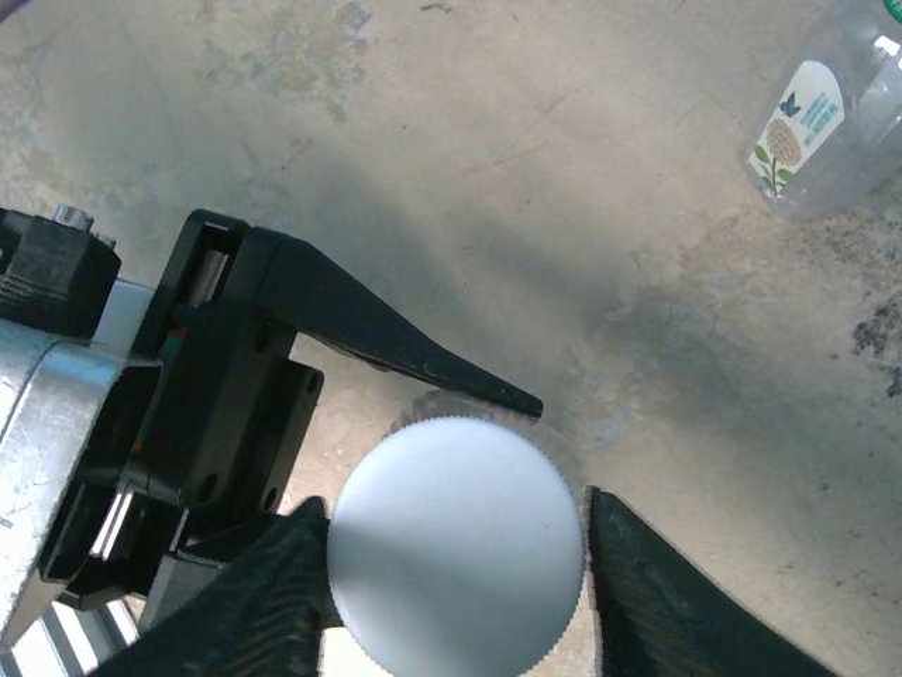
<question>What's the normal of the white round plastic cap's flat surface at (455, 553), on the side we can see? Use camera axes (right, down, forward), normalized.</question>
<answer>x=-0.05, y=-0.15, z=-0.99</answer>
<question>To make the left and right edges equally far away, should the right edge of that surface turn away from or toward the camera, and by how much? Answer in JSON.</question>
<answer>{"turn": "away", "degrees": 2}</answer>
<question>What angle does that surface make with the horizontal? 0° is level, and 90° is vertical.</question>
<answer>9 degrees</answer>
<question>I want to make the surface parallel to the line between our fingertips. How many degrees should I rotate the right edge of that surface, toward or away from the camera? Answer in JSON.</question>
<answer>{"turn": "away", "degrees": 2}</answer>
